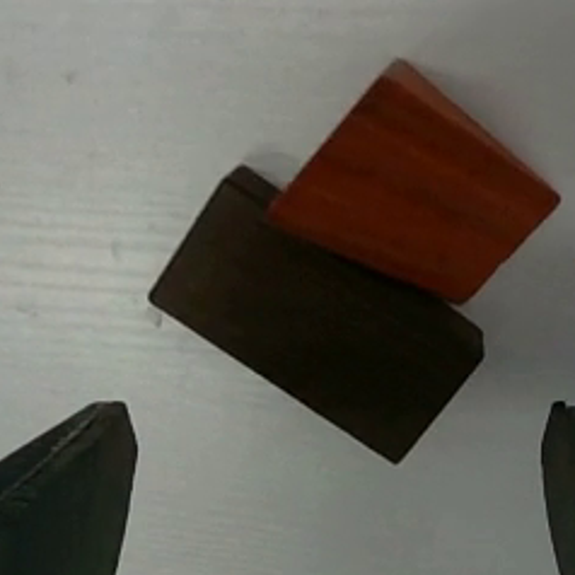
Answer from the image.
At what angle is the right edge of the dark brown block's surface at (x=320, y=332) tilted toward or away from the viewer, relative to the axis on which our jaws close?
5 degrees toward the viewer

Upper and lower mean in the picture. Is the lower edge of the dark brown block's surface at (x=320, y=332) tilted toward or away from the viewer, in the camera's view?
away from the viewer

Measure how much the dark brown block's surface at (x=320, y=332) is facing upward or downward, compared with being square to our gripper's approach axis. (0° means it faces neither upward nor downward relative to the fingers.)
32 degrees upward

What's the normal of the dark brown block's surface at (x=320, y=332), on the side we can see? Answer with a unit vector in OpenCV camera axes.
[-0.15, 0.28, -0.95]

